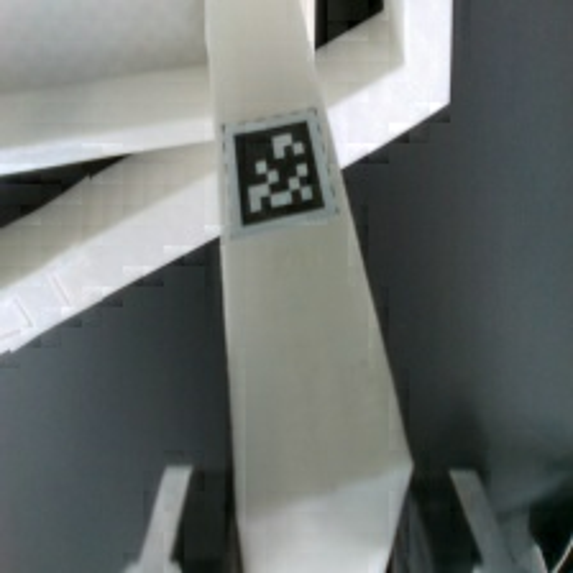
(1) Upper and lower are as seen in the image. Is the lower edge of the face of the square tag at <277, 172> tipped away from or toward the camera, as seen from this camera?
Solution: toward
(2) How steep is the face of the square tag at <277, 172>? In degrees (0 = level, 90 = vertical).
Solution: 84°
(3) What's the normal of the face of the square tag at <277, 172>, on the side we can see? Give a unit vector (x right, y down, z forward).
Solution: (-0.02, -0.64, -0.77)
